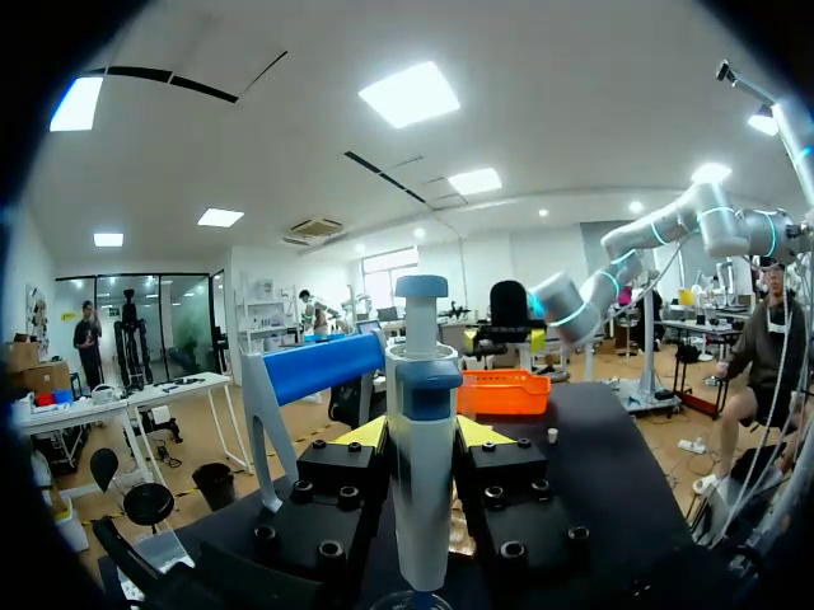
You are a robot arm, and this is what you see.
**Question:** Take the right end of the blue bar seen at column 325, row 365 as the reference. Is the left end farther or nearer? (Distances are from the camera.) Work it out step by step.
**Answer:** Ends: left column 269, row 381; right column 381, row 348
Axis, right to left (right, down, forward): (-0.47, 0.02, -0.88)
Result: nearer

